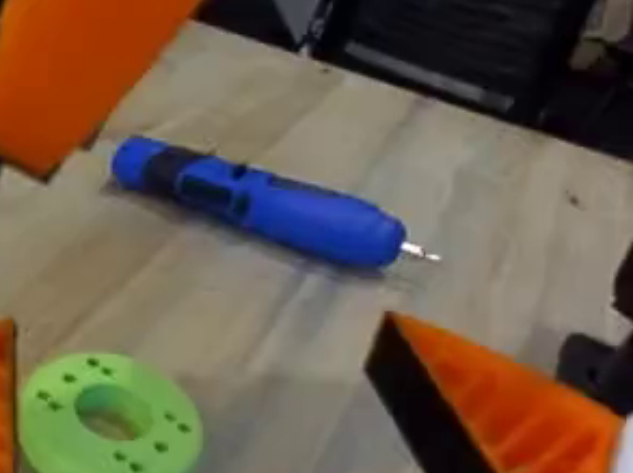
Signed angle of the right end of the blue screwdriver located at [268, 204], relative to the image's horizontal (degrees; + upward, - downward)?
-18
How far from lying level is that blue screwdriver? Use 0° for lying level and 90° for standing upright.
2 degrees
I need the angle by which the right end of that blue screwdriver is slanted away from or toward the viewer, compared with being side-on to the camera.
toward by 5 degrees
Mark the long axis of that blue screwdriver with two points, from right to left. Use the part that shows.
[439, 260] and [115, 153]
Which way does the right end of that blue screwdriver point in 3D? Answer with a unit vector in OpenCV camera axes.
[0.94, 0.35, -0.02]
